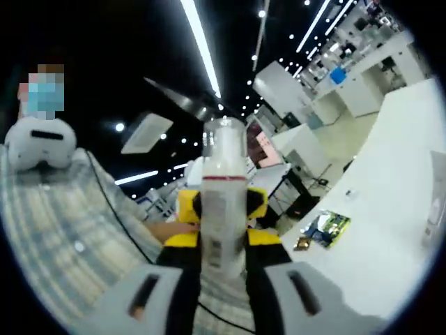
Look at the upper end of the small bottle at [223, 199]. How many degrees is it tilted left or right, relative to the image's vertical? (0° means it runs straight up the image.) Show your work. Ends: upper [223, 118]; lower [222, 278]
Result: 0°
